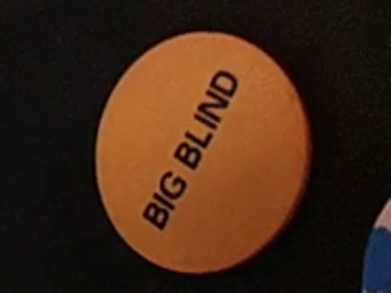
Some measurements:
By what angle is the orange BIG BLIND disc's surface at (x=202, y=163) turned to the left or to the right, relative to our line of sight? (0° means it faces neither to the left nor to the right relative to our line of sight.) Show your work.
Normal (right, down, forward): x=-0.49, y=-0.20, z=-0.85
Result: 29 degrees to the left

